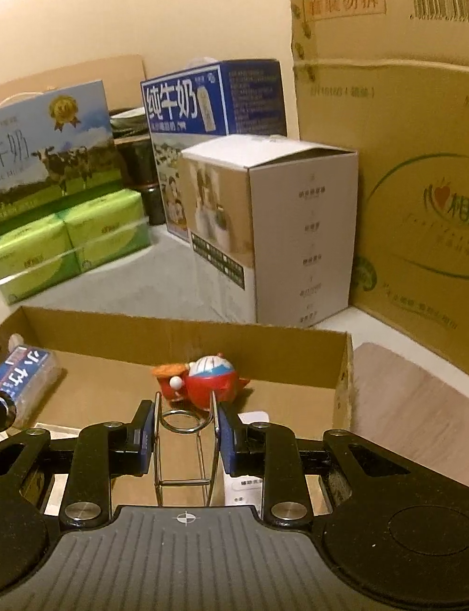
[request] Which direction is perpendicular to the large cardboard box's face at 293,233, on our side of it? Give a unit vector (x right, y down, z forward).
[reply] (0.51, 0.45, -0.73)
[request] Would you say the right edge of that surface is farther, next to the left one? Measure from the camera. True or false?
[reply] True
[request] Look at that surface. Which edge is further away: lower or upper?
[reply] Lower
